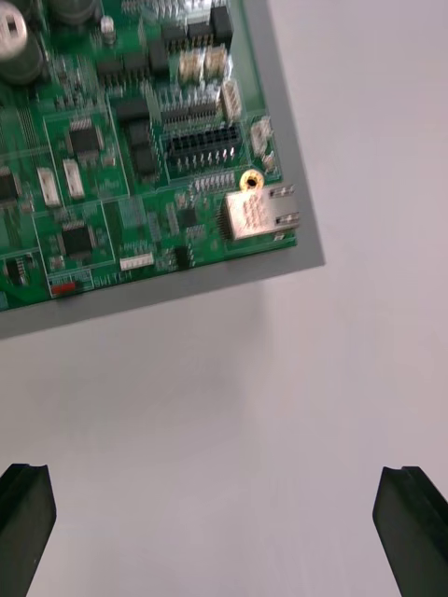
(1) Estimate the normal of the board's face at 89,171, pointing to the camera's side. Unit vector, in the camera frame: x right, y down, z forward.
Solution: x=0.09, y=0.03, z=-1.00
